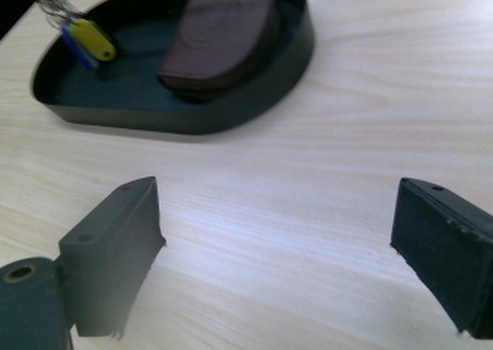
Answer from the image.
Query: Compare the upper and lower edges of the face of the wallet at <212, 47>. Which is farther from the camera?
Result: Upper
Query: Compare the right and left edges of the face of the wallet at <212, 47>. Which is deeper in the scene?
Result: Left
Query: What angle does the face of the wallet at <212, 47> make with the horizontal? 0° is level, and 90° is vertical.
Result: 7°
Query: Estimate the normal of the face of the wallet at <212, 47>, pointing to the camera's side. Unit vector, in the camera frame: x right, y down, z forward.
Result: (-0.35, -0.36, -0.86)
